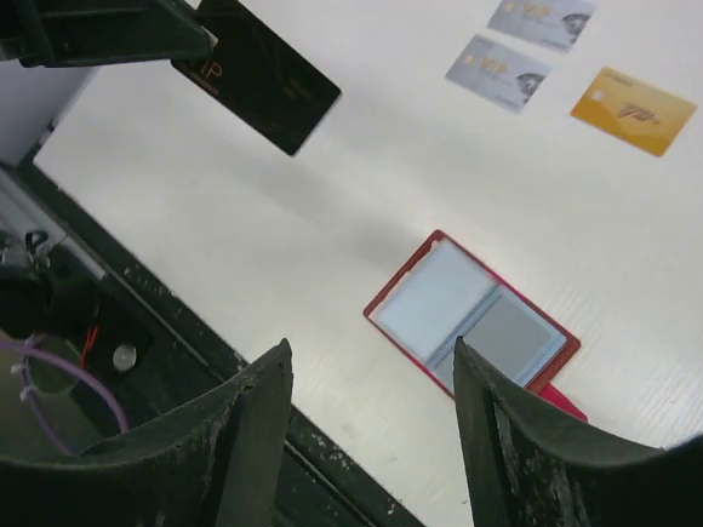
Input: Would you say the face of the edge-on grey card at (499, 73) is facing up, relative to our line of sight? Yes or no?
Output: Yes.
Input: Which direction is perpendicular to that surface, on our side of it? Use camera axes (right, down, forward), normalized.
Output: (-0.36, -0.25, -0.90)
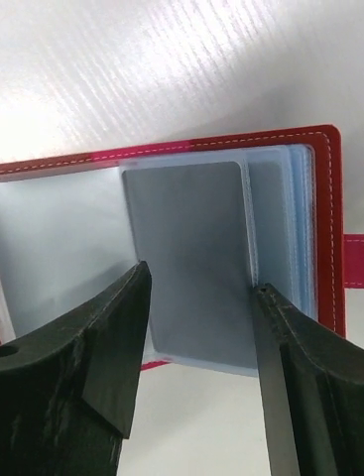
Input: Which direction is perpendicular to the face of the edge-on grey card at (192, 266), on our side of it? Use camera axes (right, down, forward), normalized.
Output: (-0.51, 0.25, -0.83)
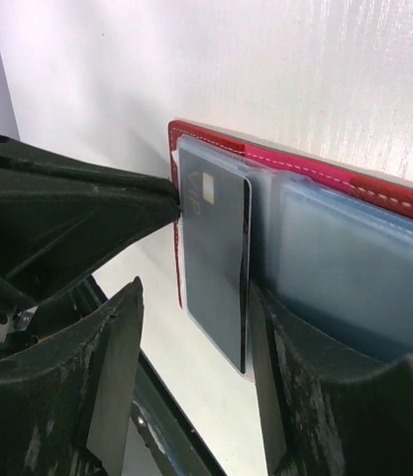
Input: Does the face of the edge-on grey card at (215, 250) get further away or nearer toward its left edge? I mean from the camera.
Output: Further away.
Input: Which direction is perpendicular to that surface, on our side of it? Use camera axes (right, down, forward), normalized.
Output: (-0.87, 0.25, -0.43)
